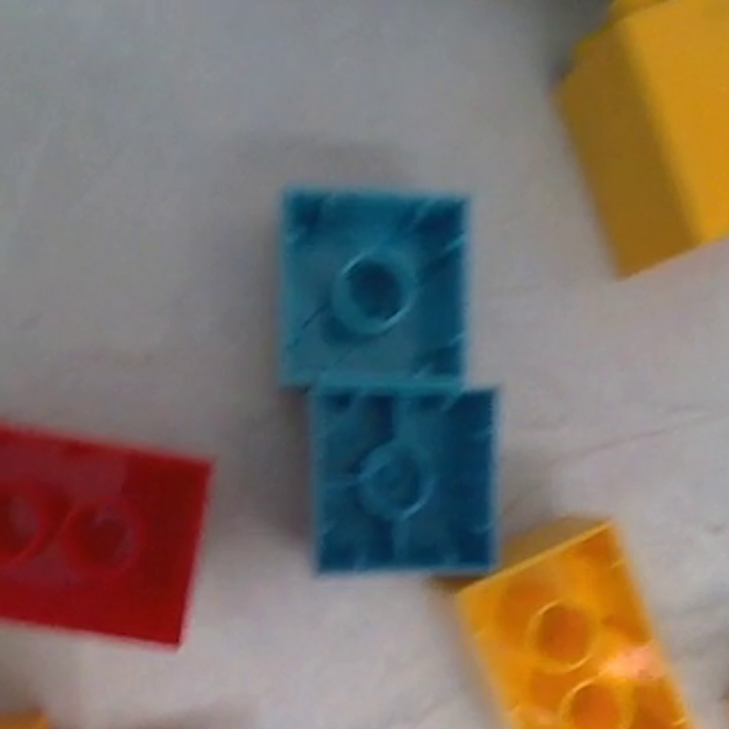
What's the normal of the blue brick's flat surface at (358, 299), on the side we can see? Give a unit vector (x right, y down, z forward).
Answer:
x=0.25, y=0.09, z=-0.96
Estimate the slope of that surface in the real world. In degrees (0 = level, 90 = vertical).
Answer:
12°
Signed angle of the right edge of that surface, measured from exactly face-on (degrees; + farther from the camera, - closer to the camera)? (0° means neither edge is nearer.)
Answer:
14
